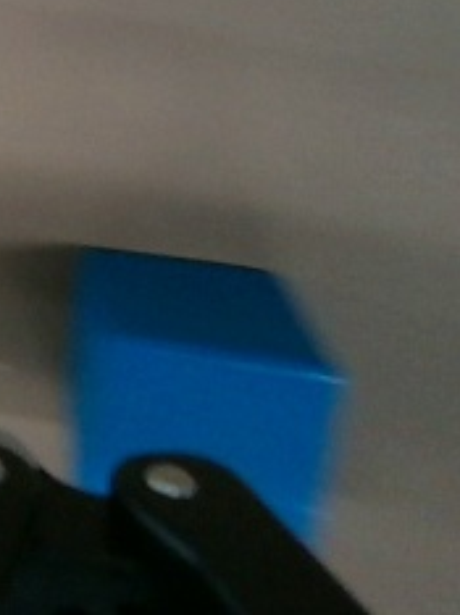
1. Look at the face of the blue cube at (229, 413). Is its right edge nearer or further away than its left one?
further away
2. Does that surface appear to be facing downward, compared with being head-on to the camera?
yes
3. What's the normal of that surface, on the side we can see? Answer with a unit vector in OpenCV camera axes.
x=0.13, y=0.51, z=-0.85
